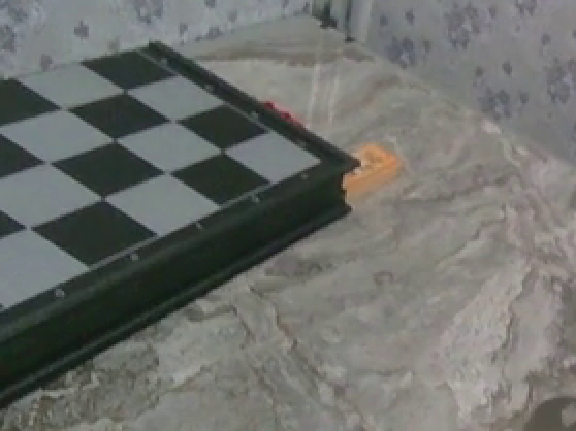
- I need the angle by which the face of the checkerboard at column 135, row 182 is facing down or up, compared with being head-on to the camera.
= 53° up.
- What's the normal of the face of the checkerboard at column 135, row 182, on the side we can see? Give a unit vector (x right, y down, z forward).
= x=0.10, y=-0.78, z=-0.62
